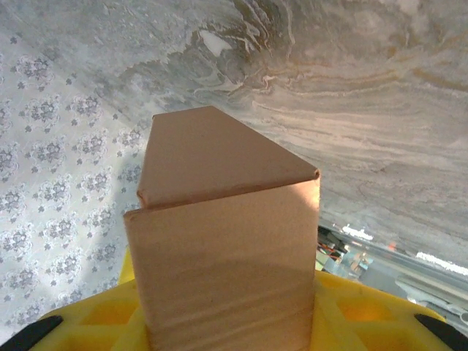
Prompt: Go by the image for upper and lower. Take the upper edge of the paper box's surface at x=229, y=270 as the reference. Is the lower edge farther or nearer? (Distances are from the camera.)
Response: farther

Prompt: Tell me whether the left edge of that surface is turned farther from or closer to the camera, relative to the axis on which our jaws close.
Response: closer

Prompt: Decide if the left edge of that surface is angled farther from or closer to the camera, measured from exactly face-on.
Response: closer

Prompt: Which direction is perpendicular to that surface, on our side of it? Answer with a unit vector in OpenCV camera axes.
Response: (0.29, 0.30, -0.91)

